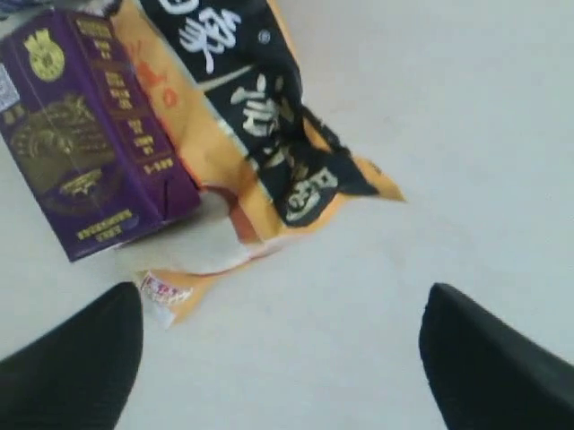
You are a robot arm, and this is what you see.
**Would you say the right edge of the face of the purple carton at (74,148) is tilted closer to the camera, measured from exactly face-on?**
Yes.

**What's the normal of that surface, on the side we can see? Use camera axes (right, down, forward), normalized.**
(-0.27, 0.15, -0.95)

